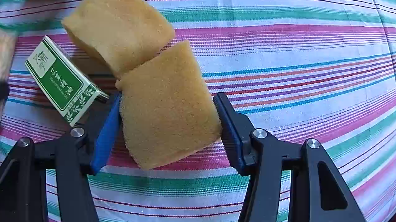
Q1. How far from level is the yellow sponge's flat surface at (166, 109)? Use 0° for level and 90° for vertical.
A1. 5 deg

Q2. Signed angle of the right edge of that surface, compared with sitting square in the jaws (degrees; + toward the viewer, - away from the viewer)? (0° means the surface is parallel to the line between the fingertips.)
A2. 8

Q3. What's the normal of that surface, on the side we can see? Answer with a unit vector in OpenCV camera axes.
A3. (0.01, -0.07, -1.00)

